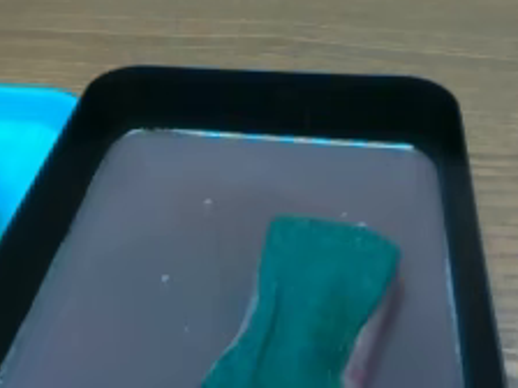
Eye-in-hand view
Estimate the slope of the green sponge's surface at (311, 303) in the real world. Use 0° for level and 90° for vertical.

8 degrees

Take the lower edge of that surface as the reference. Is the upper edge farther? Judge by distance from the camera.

yes

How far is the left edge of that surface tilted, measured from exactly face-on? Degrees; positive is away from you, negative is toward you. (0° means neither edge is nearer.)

5

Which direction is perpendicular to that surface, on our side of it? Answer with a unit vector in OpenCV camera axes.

x=-0.12, y=-0.67, z=-0.73

